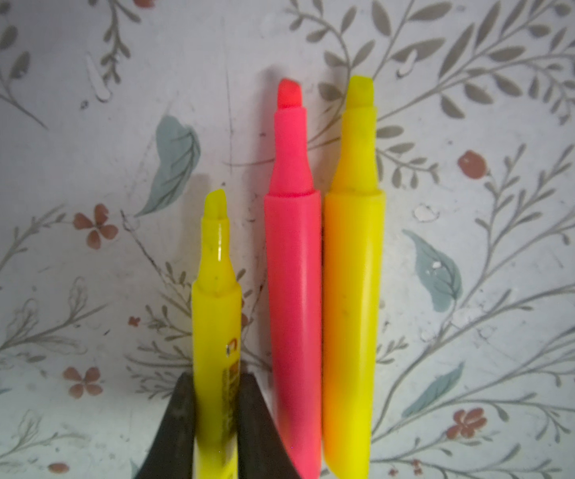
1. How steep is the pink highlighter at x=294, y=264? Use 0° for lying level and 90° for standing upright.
1°.
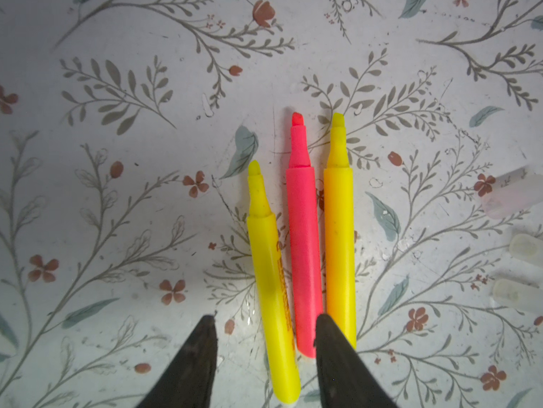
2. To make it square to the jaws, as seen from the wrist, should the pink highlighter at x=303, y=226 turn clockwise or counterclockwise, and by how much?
Turn it 5° clockwise.
